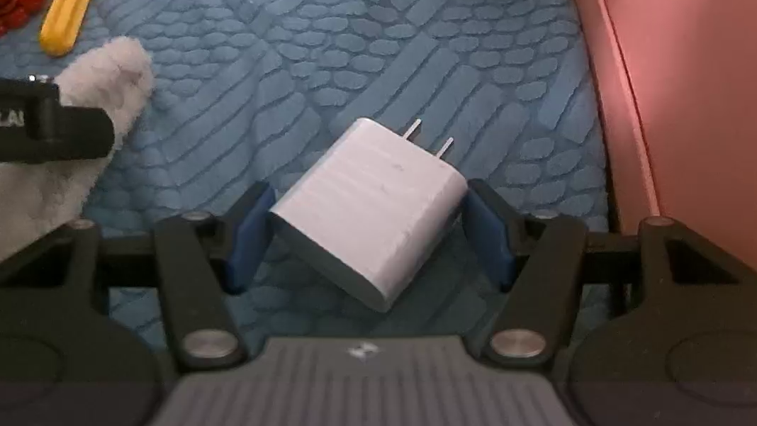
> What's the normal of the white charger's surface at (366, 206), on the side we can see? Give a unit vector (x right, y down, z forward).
[0.01, -0.47, -0.88]
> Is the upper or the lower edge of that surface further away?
the upper edge
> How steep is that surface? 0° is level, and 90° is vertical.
6 degrees
